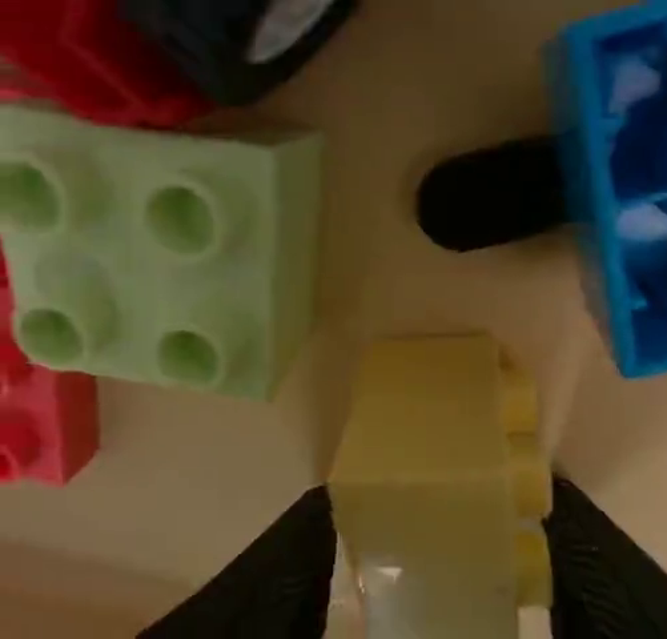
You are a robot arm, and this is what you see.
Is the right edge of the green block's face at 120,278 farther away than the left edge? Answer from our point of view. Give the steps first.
Normal (right, down, forward): (-0.21, 0.37, -0.91)
Result: No
